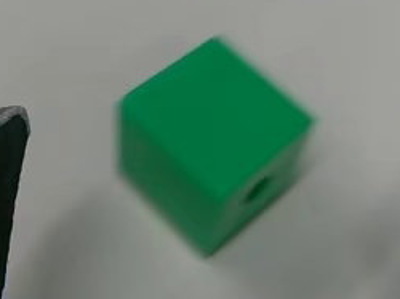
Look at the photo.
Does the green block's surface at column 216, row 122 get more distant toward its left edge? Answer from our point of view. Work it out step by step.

Normal (right, down, forward): [0.13, -0.49, -0.86]
Result: No

